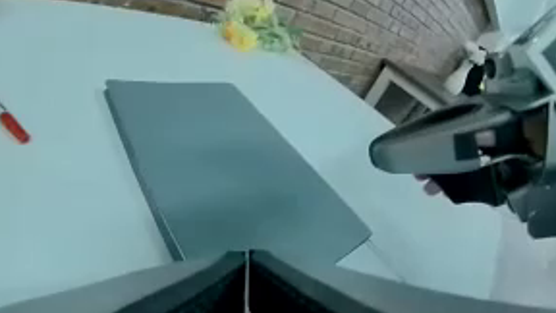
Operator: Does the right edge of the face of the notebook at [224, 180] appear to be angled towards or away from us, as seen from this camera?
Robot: Away.
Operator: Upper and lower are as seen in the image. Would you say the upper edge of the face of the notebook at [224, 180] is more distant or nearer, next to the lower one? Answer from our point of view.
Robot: More distant.
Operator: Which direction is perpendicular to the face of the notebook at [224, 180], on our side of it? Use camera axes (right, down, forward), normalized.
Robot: (0.43, -0.72, -0.54)
